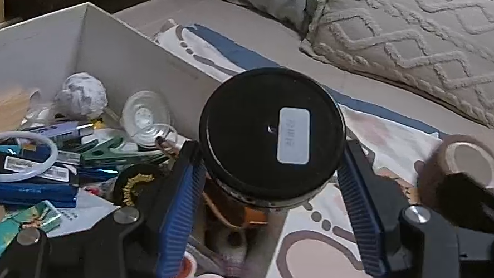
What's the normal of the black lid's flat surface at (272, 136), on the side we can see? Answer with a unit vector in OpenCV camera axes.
[-0.02, -0.39, -0.92]

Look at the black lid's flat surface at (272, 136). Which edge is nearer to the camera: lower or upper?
The lower edge

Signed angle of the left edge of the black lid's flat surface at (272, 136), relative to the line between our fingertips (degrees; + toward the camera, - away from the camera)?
1

